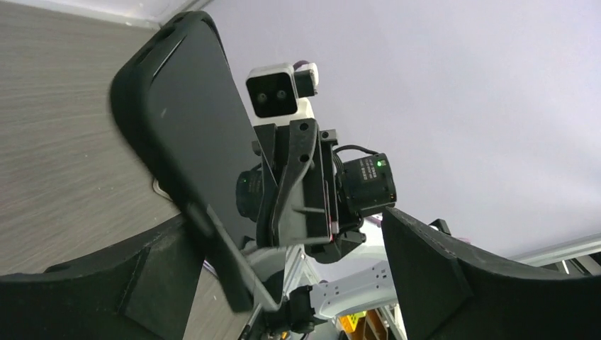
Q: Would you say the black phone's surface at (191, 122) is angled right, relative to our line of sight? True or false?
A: True
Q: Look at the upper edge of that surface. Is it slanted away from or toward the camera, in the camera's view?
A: Away from the camera
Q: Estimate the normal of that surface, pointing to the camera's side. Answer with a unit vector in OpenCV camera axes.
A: [0.99, -0.09, -0.12]
